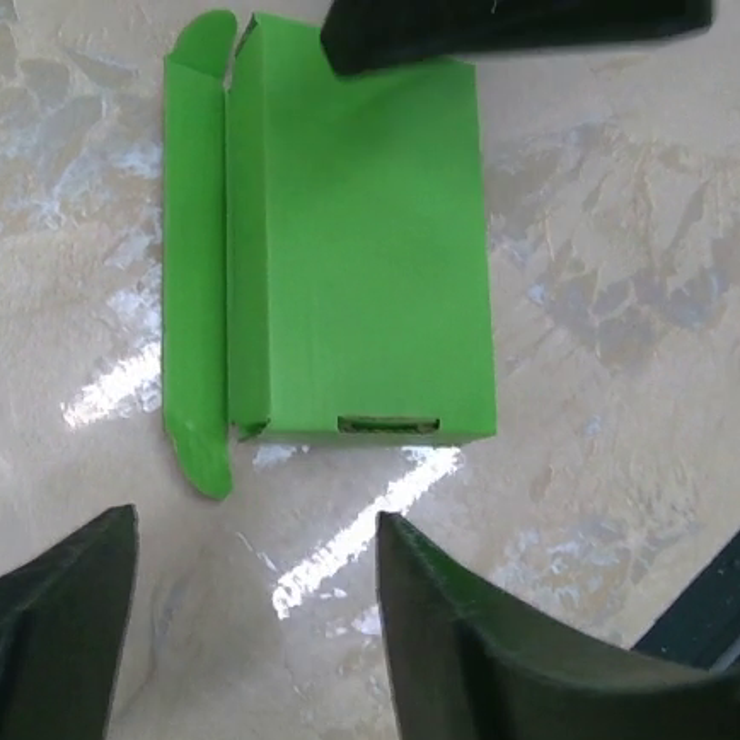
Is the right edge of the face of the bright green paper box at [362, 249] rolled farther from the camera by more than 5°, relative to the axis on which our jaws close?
yes

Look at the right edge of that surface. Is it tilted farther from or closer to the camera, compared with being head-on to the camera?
farther

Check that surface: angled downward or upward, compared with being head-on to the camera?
up

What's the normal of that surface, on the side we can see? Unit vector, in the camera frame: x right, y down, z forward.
(0.43, -0.16, -0.89)

